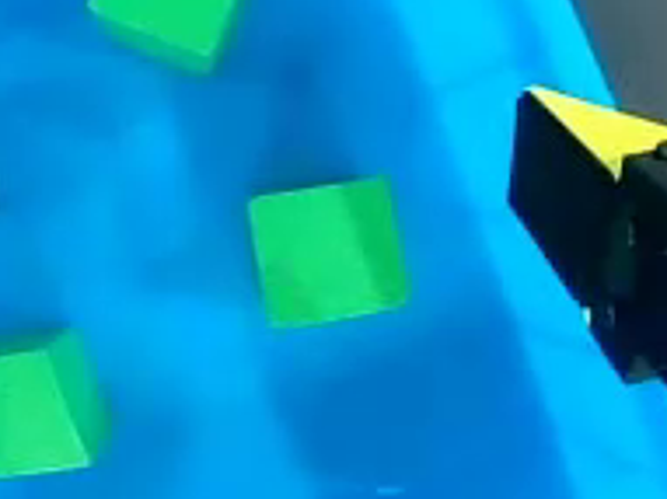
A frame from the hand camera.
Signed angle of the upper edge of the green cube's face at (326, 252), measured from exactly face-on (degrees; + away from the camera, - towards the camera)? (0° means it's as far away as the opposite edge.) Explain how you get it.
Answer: Normal (right, down, forward): (0.12, 0.07, -0.99)
Result: -4
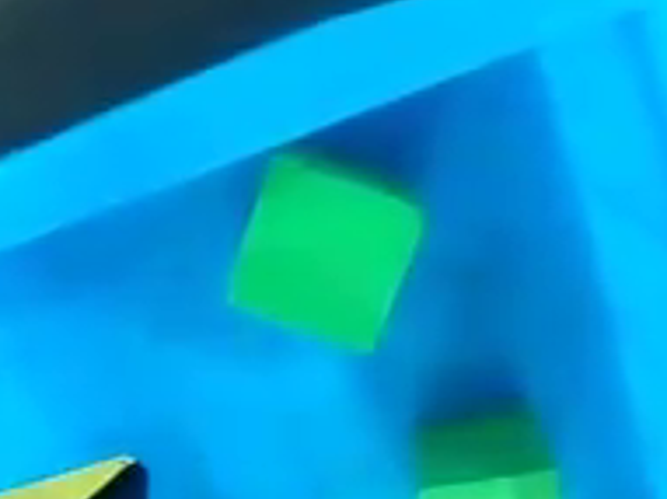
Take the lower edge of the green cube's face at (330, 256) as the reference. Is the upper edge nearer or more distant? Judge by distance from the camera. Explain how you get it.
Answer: Normal (right, down, forward): (-0.06, 0.23, -0.97)
Result: Nearer.
